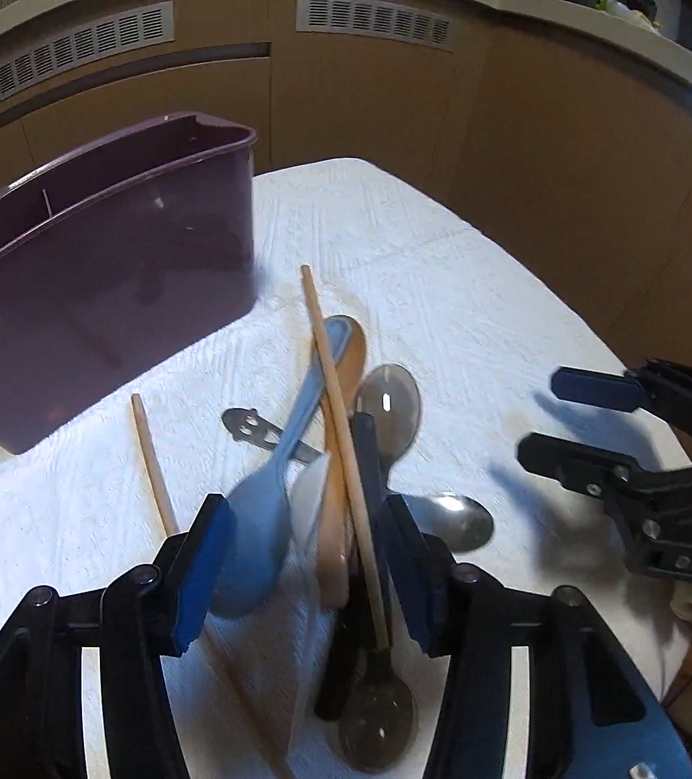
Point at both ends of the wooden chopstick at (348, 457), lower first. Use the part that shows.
(385, 649) and (304, 264)

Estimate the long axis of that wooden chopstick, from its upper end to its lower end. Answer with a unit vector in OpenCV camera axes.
[0.20, 0.83, -0.52]

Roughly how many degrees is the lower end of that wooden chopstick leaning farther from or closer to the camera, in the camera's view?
closer by 28°

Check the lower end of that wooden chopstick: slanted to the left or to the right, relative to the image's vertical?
right

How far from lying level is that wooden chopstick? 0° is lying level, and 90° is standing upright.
1°

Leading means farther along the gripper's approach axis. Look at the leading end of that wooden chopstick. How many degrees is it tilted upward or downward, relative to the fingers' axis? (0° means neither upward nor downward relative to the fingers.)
up by 45°

